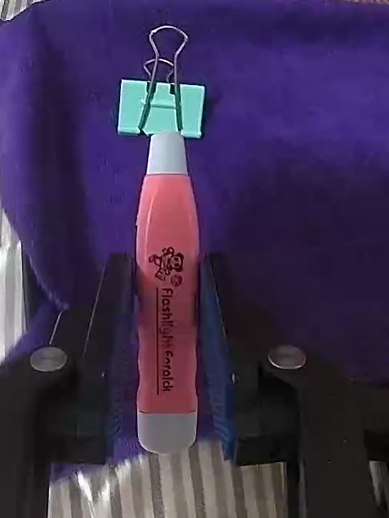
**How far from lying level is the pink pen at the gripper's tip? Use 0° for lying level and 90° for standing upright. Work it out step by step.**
Ends: upper (164,132); lower (168,453)
Axis, lower to upper (right, down, forward): (-0.03, -0.99, 0.12)
Up: (0.15, -0.37, -0.92)
Result: 14°.

